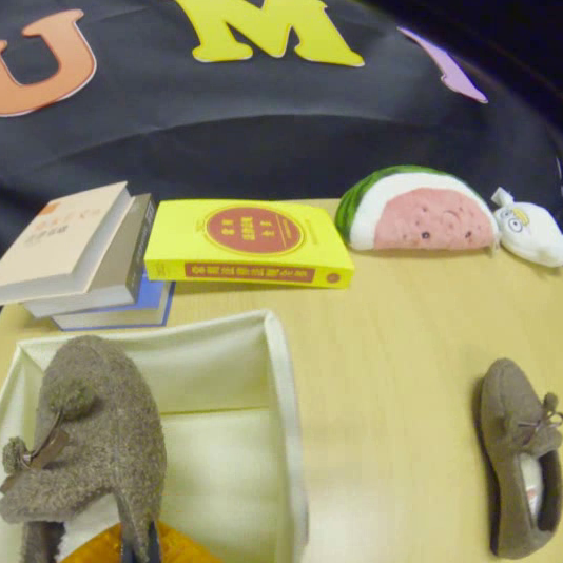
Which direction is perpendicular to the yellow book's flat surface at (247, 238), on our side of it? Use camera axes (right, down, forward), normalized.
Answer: [0.16, -0.72, -0.67]
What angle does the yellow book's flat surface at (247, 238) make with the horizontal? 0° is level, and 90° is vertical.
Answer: 8 degrees
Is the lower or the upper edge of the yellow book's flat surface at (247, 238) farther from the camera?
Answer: The upper edge
